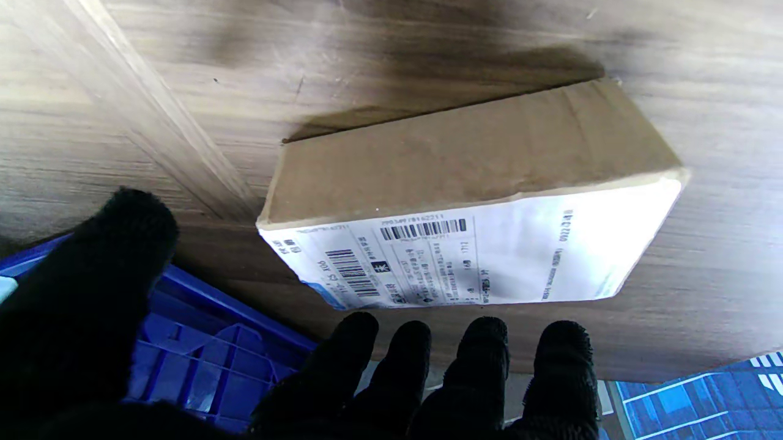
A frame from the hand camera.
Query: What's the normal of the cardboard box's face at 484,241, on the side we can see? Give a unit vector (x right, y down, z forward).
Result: [-0.05, 0.78, -0.62]
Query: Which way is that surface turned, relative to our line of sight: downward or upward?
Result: down
